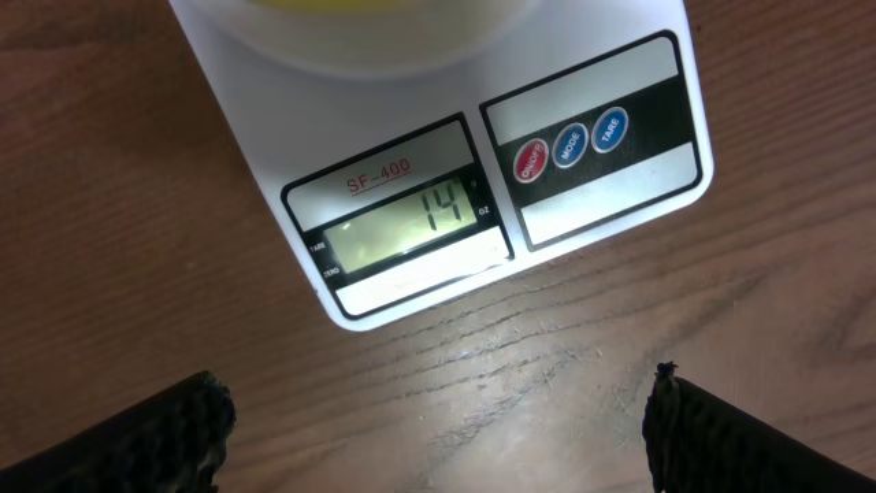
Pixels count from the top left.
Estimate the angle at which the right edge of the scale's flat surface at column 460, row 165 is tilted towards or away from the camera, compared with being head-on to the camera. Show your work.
Normal (right, down, forward): x=0.05, y=0.31, z=-0.95
Result: Away by 6 deg
